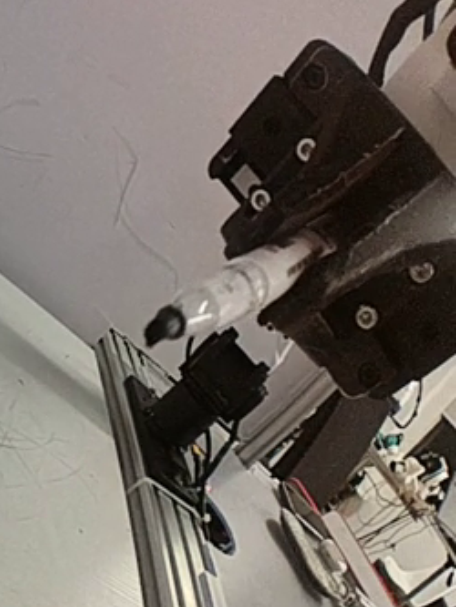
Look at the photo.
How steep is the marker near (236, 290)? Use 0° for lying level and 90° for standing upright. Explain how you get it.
Ends: right (325, 236); left (145, 340)
Axis, left to right (right, down, forward): (0.44, -0.24, 0.86)
Up: (0.71, -0.71, -0.07)
Result: 25°
